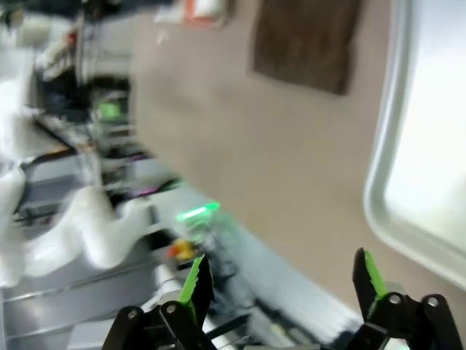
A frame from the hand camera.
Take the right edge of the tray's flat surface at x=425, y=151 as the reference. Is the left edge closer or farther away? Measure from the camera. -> Farther away.
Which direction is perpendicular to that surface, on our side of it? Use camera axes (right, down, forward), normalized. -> [-0.76, 0.17, -0.63]
